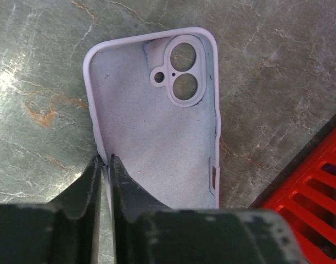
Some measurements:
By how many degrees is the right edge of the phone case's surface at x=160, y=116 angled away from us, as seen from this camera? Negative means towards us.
20
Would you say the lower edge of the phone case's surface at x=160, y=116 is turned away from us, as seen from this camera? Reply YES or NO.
YES
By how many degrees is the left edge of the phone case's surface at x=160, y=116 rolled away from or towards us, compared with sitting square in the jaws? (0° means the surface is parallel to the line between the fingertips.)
7° towards
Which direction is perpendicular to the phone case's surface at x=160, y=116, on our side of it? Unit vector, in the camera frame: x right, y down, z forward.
(0.36, 0.31, -0.88)
